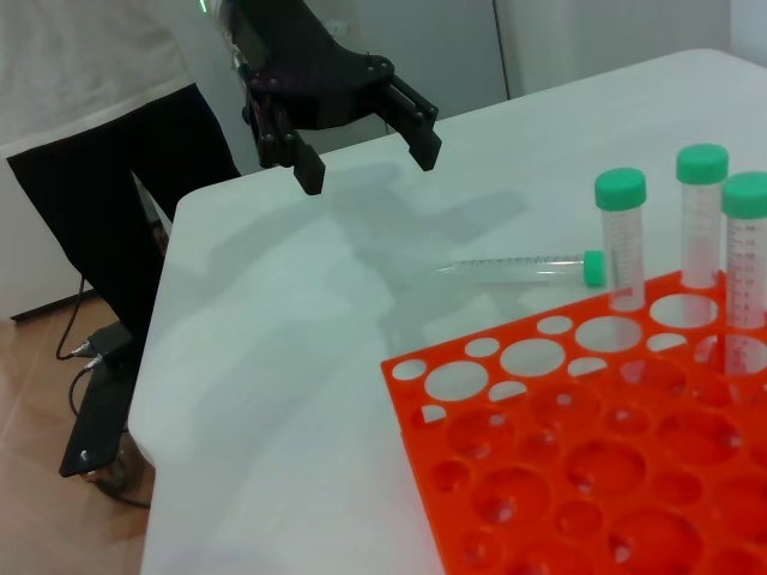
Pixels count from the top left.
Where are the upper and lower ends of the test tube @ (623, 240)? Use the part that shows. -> (620, 168) and (627, 311)
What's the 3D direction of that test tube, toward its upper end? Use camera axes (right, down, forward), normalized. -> x=-0.25, y=-0.75, z=-0.62
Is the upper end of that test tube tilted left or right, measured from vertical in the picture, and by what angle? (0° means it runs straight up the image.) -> 3 degrees left.
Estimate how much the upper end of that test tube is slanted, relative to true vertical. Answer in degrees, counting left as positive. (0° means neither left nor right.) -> 1
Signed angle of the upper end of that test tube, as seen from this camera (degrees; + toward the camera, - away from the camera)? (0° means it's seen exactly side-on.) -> 39
